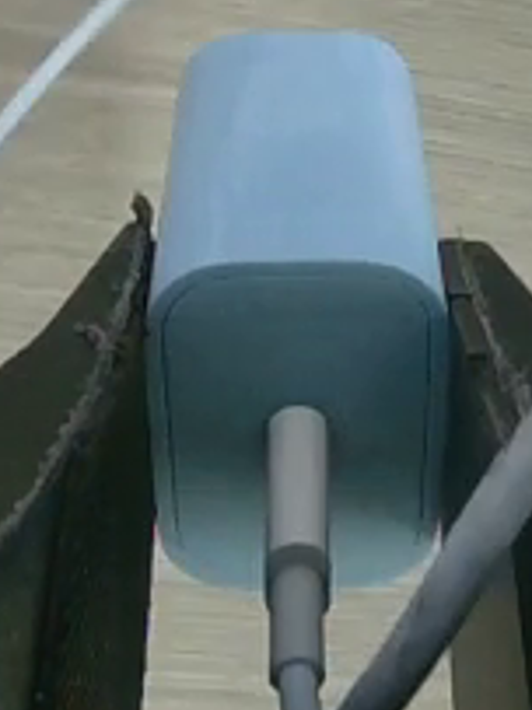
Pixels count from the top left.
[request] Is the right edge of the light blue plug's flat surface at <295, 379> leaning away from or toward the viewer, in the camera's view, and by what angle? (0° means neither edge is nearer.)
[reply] 1° away.
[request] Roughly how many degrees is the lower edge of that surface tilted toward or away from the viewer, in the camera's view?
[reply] 34° away.
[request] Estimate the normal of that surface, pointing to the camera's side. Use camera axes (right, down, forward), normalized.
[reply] (0.00, 0.55, -0.83)
